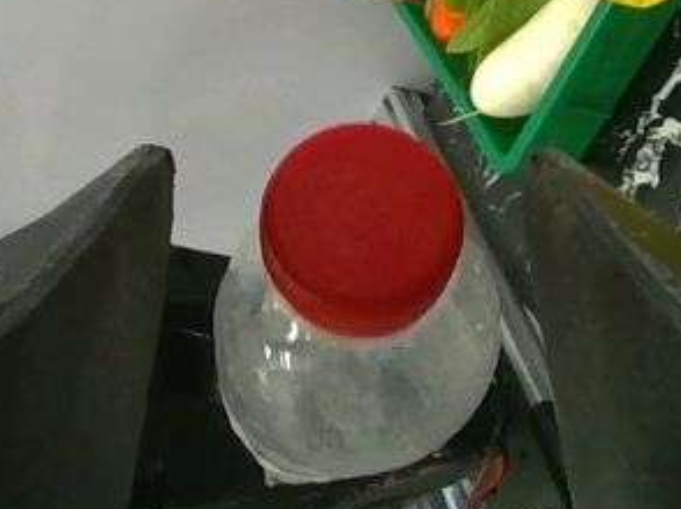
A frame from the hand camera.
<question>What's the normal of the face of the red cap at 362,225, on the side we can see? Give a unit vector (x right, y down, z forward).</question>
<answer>(-0.03, -0.24, -0.97)</answer>
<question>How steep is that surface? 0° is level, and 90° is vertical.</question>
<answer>60°</answer>
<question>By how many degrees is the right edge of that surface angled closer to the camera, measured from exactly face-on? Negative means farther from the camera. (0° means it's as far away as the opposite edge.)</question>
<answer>0</answer>
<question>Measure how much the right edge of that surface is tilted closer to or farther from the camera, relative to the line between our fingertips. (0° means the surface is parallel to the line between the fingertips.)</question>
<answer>0°</answer>
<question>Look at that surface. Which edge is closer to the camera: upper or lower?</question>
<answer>the lower edge</answer>
